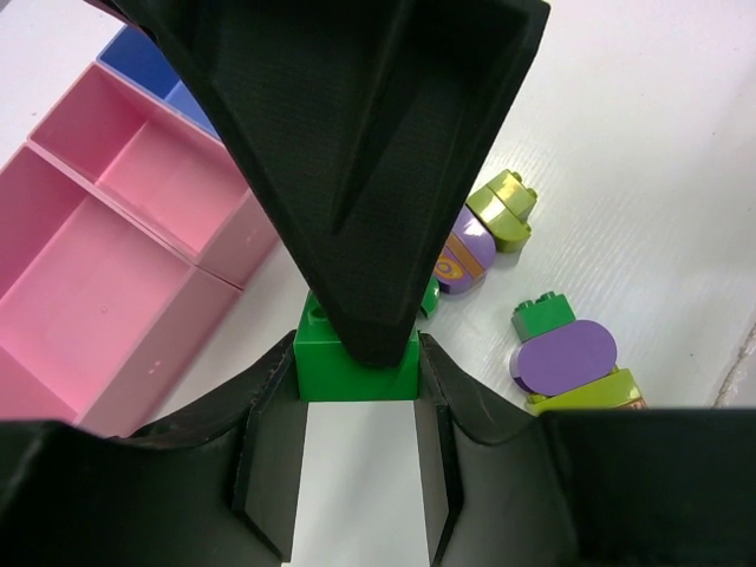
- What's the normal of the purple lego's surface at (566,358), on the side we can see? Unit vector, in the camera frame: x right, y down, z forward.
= (-0.13, -0.22, -0.97)
